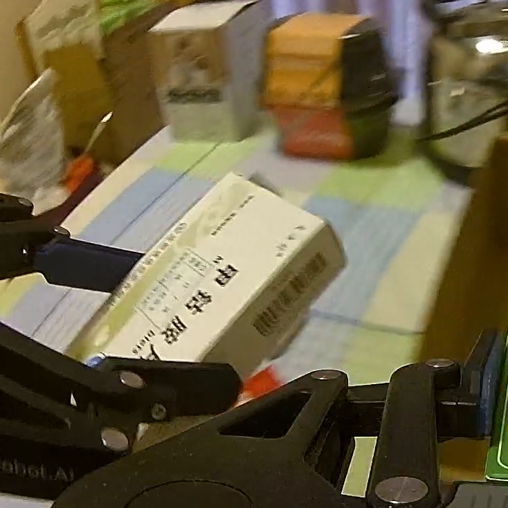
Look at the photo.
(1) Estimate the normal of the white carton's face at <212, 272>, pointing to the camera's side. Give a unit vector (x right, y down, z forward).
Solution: x=-0.46, y=-0.61, z=-0.64
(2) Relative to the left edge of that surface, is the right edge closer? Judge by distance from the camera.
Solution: Yes.
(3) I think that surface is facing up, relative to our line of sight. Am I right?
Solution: Yes.
